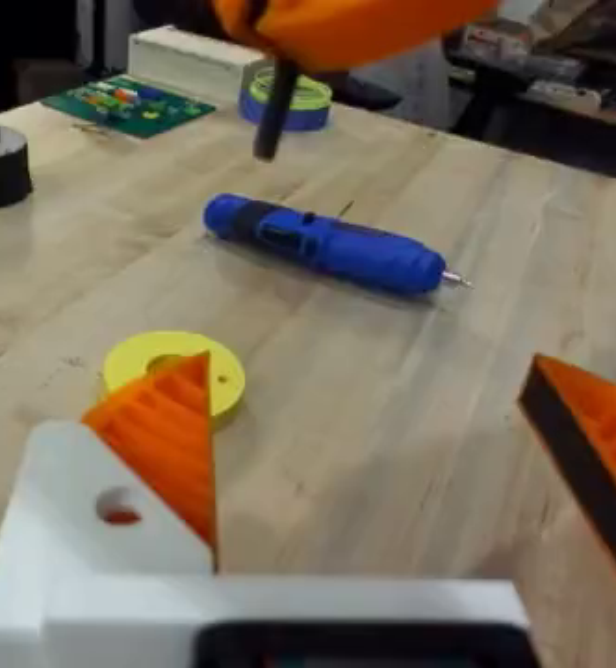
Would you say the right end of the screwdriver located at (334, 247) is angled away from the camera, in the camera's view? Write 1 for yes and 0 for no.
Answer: 0
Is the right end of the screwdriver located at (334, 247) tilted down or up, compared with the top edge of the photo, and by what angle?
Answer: 16 degrees down
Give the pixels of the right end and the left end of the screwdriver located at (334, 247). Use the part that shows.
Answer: (470, 286) and (205, 210)
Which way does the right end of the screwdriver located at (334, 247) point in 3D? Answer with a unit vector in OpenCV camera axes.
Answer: [0.93, 0.31, -0.18]
